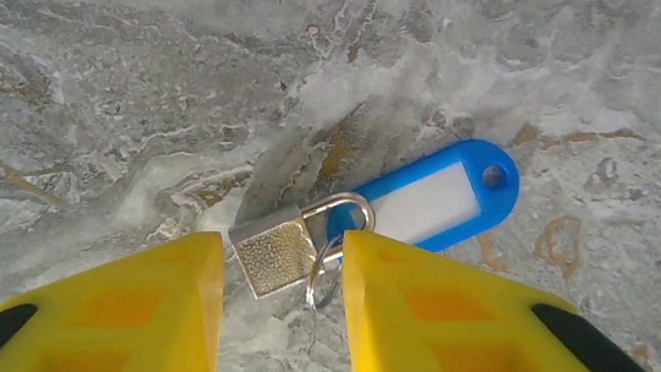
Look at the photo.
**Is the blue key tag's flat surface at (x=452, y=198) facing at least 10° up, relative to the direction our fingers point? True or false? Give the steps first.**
Normal (right, down, forward): (0.15, 0.32, -0.93)
Fingers: (-0.08, -0.62, 0.78)
Result: true

